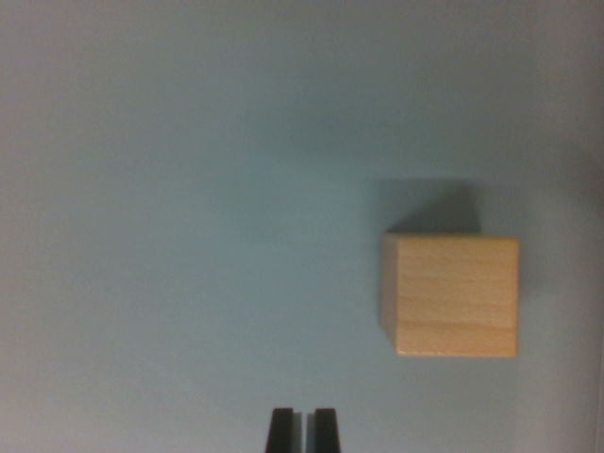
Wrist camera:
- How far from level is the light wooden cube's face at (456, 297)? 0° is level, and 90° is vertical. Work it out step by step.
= Normal (right, down, forward): (-0.01, 0.04, -1.00)
Up: (0.00, 0.06, -1.00)
Result: 1 deg.
